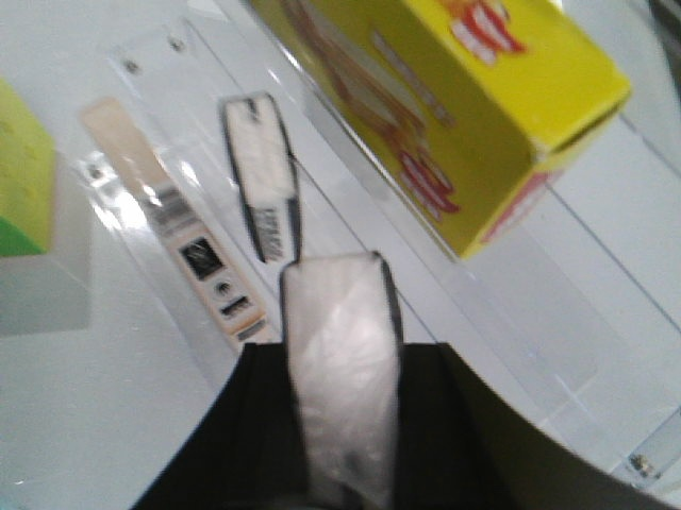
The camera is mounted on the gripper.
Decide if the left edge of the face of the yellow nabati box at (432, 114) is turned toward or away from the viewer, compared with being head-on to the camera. away
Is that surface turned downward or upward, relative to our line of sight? down
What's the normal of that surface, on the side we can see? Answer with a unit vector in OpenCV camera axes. x=-0.78, y=0.58, z=-0.24
